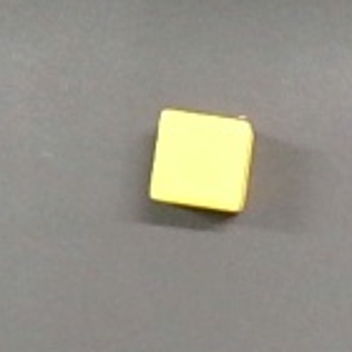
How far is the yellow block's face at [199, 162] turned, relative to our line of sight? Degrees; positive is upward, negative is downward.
4
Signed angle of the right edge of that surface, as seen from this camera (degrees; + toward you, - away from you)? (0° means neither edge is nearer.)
4
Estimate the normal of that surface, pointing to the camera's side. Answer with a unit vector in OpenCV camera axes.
[-0.09, -0.06, -0.99]
